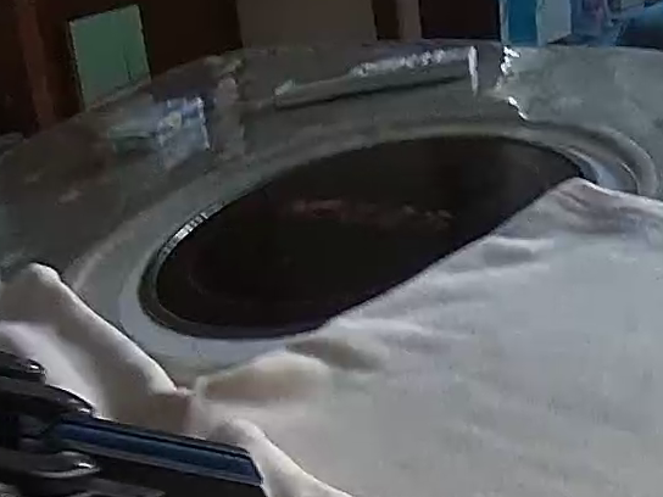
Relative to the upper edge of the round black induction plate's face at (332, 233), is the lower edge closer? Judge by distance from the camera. Yep.
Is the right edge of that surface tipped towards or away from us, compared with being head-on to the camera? Towards.
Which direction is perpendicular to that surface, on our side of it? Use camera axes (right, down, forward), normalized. [-0.22, -0.90, -0.38]
